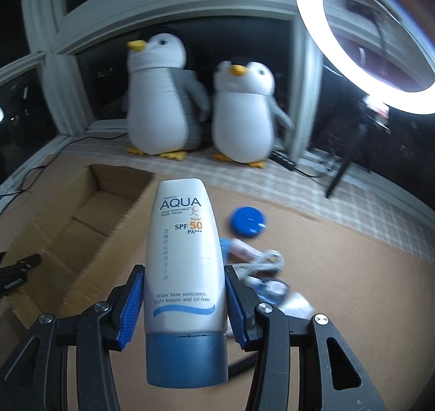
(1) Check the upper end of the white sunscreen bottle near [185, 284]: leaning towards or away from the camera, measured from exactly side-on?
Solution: away
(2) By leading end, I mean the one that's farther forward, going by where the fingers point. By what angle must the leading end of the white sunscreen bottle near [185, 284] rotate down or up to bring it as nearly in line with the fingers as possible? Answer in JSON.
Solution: {"turn": "down", "degrees": 41}
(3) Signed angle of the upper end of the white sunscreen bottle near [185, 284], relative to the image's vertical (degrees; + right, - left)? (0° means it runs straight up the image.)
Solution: -1
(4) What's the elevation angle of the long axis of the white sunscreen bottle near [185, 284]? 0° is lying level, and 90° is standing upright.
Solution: 6°
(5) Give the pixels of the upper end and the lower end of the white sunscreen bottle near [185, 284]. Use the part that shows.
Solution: [182, 179] and [187, 388]
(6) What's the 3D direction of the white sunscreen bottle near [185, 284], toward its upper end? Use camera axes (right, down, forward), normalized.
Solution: [-0.12, -0.78, 0.61]
